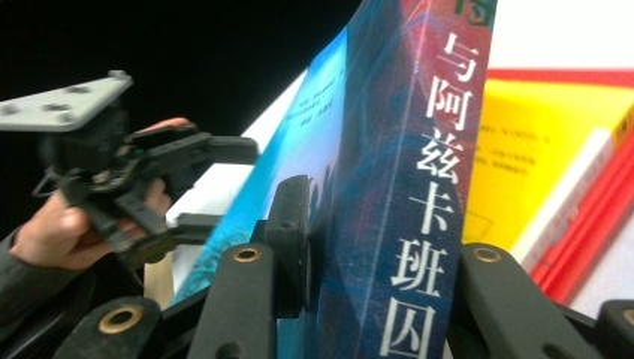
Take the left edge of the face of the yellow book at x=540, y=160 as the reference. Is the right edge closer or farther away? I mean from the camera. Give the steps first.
Normal (right, down, forward): x=-0.55, y=-0.58, z=-0.61
Result: Closer.
